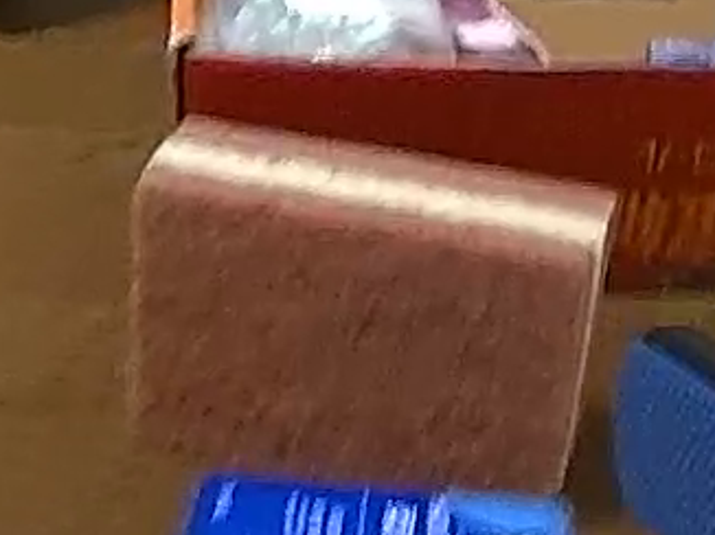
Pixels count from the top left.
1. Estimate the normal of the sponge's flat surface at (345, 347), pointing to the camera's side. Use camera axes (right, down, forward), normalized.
x=-0.26, y=0.44, z=-0.86
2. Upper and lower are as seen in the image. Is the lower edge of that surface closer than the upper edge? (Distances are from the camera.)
No
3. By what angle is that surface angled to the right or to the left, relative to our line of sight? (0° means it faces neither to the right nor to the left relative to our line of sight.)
To the left by 18 deg
